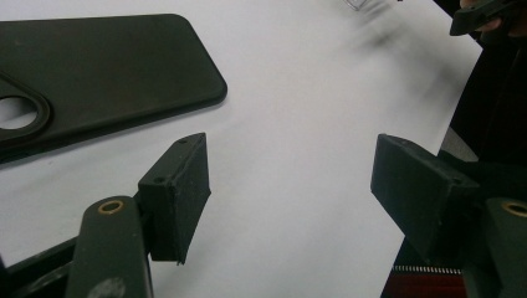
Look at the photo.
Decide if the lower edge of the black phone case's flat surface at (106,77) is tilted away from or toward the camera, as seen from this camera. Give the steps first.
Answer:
Normal (right, down, forward): x=0.41, y=-0.42, z=-0.81
Result: Toward the camera.
